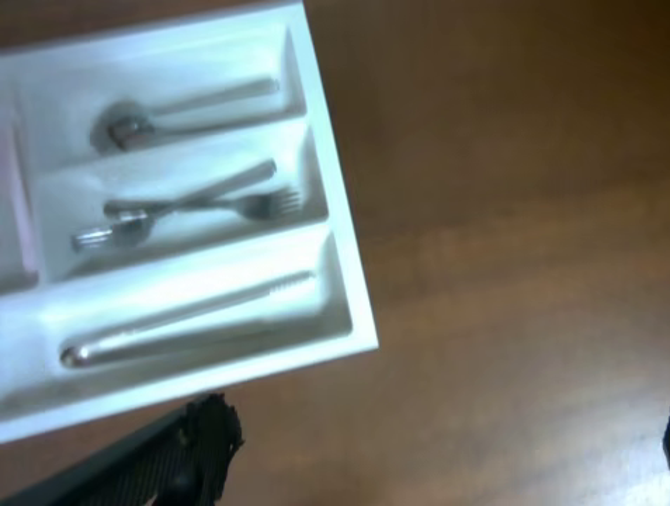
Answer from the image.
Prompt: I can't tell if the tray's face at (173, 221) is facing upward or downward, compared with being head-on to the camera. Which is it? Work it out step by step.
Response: Normal (right, down, forward): (-0.18, -0.16, -0.97)
Result: up

